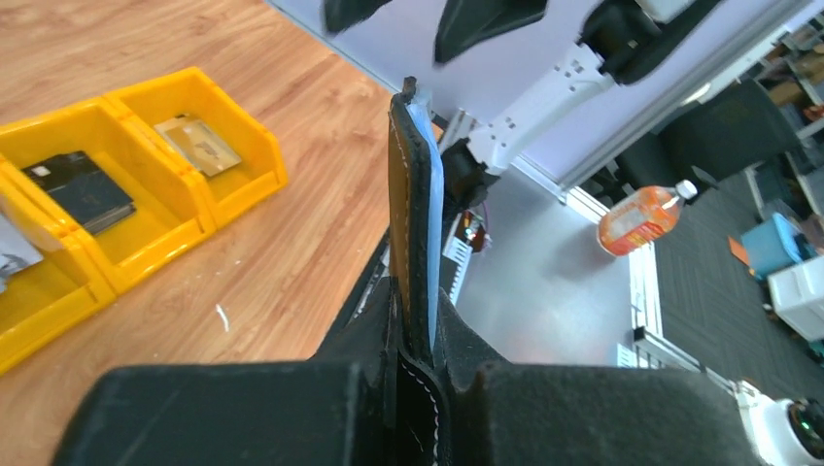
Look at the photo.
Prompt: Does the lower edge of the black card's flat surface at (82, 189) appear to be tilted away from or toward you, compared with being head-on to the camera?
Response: Toward

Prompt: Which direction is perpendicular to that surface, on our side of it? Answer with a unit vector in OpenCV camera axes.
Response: (0.48, -0.51, -0.71)

